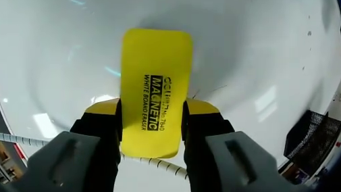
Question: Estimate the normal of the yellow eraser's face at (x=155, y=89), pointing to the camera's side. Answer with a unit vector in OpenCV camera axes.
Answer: (0.18, 0.31, -0.93)

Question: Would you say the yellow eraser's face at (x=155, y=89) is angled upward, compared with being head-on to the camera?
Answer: no

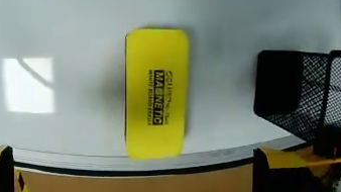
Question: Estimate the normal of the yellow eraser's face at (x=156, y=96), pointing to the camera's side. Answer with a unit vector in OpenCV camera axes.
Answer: (0.19, 0.22, -0.96)

